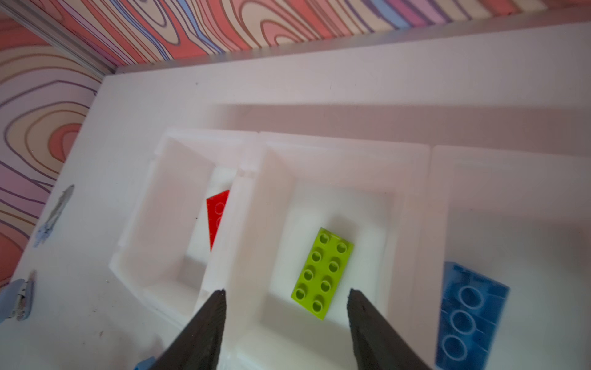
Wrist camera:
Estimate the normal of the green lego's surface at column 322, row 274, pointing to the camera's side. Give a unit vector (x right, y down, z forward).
[-0.29, -0.28, -0.91]
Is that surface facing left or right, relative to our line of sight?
Left.
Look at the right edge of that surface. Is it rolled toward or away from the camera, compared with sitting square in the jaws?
Toward.
